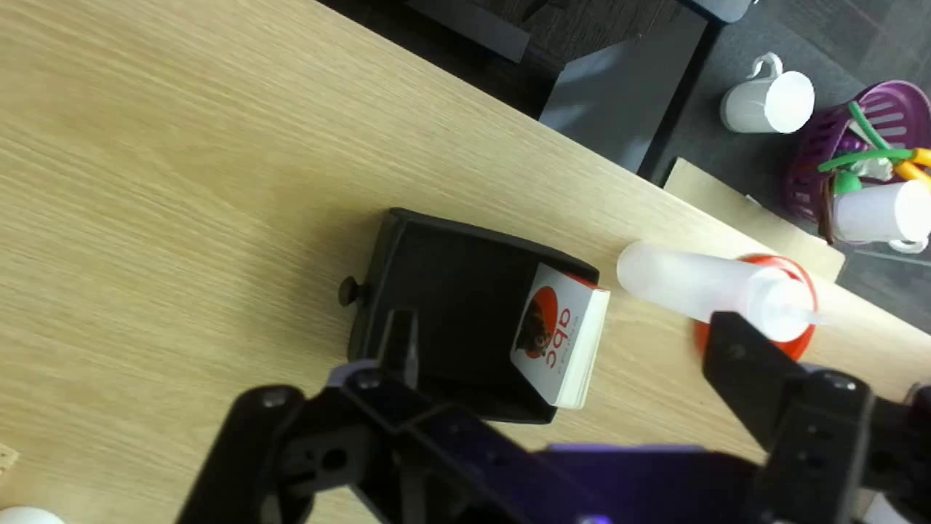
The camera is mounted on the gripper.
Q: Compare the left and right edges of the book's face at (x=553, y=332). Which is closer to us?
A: Right
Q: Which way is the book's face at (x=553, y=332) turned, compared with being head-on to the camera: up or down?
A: Up
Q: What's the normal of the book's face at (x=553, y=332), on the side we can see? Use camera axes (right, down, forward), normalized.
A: (-0.93, -0.23, -0.28)
